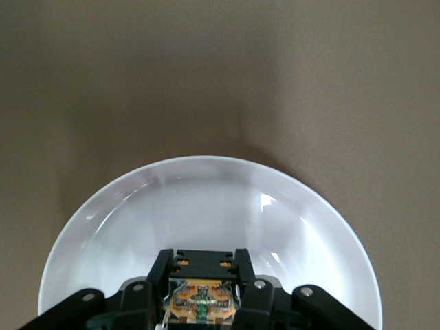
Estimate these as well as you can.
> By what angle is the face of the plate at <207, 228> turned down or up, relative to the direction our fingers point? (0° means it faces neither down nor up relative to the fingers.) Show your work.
Normal (right, down, forward): [-0.05, 0.14, -0.99]
Fingers: [0.00, -0.11, 0.99]
Result: 2° down
